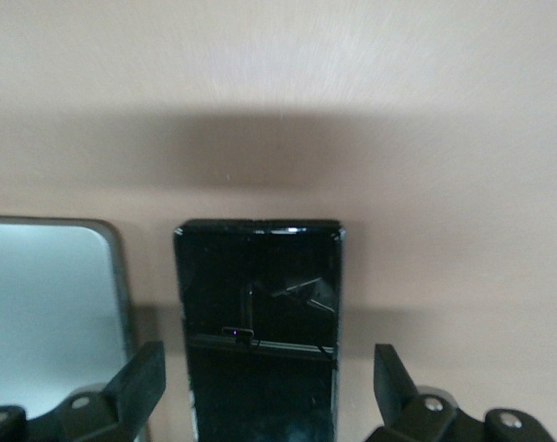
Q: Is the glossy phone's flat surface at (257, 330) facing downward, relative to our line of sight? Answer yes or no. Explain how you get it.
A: Normal (right, down, forward): x=-0.08, y=0.28, z=-0.96
Result: yes
